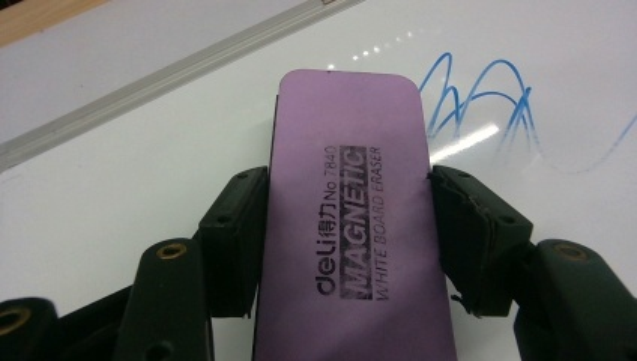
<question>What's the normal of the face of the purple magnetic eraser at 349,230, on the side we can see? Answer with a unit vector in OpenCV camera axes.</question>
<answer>x=0.05, y=-0.41, z=-0.91</answer>
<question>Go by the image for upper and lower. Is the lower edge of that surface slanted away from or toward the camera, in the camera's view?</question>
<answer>toward the camera</answer>
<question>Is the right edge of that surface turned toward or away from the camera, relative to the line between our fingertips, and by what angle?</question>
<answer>3 deg away from the camera</answer>
